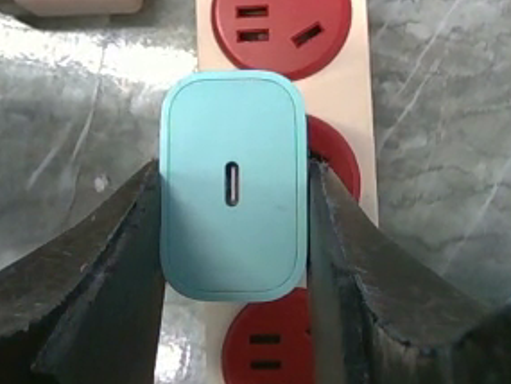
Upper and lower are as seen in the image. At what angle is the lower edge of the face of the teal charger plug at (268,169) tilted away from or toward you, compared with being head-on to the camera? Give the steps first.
Normal (right, down, forward): x=-0.10, y=0.00, z=-1.00
Result: 2° toward

